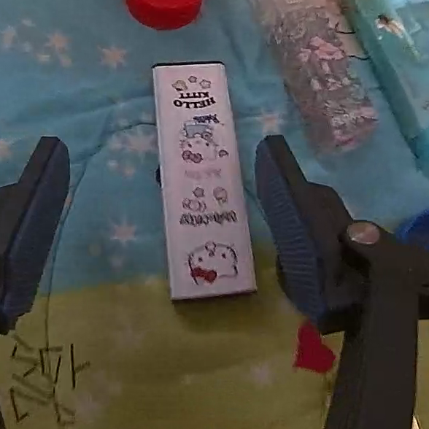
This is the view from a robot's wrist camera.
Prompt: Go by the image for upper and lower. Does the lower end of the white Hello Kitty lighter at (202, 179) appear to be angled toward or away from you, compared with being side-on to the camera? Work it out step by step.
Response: Ends: lower (212, 297); upper (191, 61)
Axis, upper to lower (right, down, forward): [0.09, 0.98, -0.17]
Result: toward

